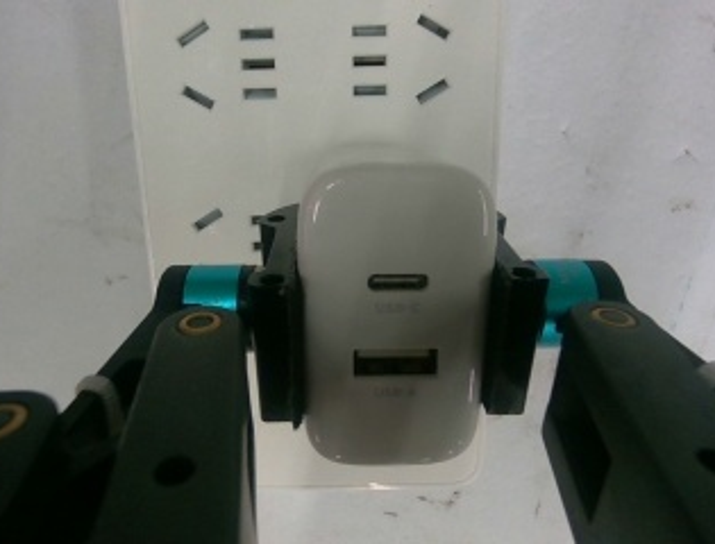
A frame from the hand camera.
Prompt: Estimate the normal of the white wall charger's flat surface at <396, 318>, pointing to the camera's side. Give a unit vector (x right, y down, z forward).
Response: [0.03, 0.23, -0.97]

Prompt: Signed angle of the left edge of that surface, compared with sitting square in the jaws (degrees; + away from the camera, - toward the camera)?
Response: 1

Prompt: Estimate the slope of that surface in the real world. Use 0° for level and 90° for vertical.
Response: 0 degrees

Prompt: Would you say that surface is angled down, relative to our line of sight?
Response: Yep

